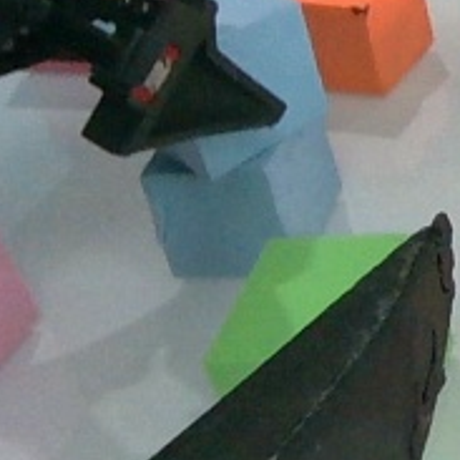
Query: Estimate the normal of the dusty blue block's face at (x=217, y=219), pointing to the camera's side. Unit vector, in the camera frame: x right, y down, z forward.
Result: [-0.29, 0.67, -0.68]
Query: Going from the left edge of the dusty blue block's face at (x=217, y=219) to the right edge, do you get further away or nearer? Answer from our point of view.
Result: Nearer
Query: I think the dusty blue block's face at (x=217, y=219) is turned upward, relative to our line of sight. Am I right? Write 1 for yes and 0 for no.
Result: 0
